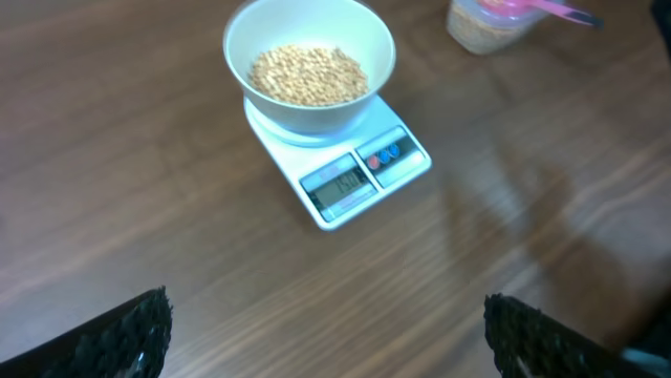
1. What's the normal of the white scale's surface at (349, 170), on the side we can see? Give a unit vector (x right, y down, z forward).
x=0.14, y=-0.36, z=-0.92
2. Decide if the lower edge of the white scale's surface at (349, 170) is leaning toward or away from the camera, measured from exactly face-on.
Toward
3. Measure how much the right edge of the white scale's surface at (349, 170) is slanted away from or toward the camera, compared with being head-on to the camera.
11° away
